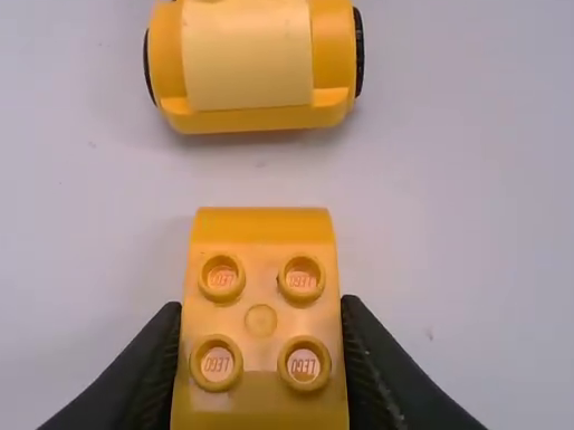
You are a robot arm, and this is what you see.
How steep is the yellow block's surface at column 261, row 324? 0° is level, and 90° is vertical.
3 degrees
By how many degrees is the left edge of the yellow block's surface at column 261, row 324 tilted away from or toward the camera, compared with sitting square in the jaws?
2 degrees away
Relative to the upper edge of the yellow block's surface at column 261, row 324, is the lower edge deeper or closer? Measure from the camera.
closer
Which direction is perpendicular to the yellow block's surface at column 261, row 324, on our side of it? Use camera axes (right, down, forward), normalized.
x=0.01, y=-0.39, z=-0.92
